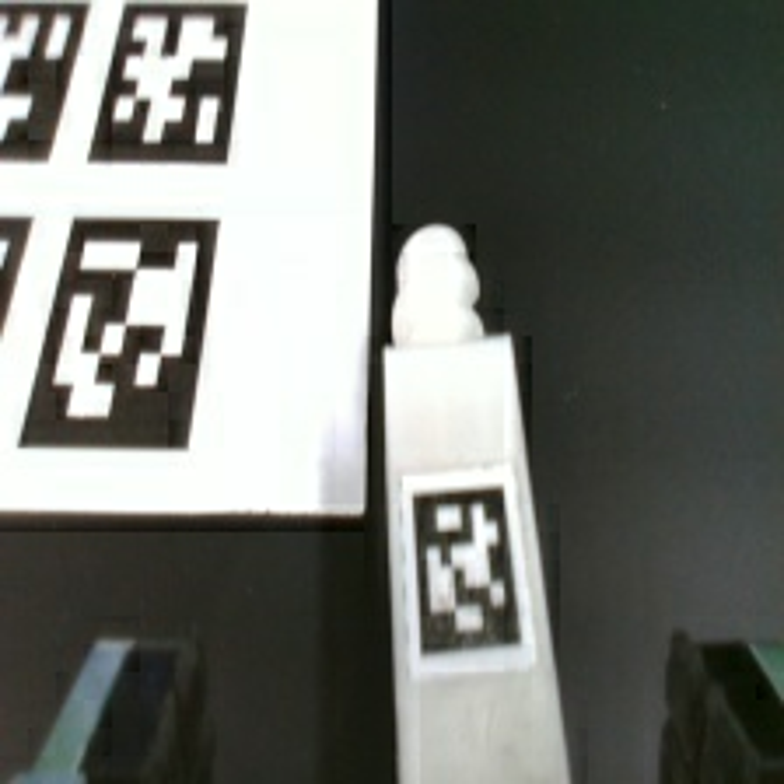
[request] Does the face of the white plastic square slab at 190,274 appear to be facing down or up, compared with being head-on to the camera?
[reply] Up
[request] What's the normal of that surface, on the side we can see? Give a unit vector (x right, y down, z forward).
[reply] [0.00, -0.53, -0.85]
